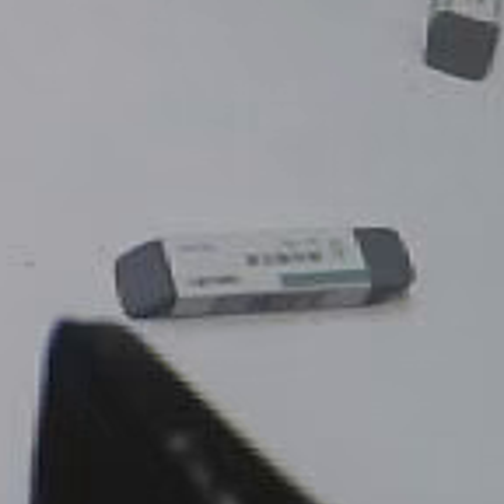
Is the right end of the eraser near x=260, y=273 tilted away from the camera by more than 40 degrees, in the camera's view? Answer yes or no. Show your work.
Ends: right x=411, y=264; left x=116, y=281
Axis, left to right (right, down, forward): (0.94, -0.08, 0.34)
Result: no
